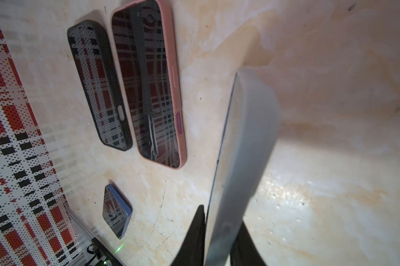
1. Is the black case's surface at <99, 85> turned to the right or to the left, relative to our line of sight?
Left.
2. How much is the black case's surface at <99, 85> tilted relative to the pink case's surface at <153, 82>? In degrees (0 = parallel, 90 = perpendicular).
4 degrees.
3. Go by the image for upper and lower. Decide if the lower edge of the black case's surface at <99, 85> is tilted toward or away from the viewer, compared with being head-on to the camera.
Away.
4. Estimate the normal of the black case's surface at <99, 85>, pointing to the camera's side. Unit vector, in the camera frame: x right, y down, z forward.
(-0.50, 0.36, -0.79)
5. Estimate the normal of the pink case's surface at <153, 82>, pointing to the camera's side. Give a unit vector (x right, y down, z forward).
(-0.55, 0.33, -0.76)
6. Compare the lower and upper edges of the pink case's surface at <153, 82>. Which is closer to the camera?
Upper.
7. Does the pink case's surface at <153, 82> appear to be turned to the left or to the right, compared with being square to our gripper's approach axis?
Left.
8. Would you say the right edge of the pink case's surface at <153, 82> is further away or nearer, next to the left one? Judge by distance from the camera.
Nearer.
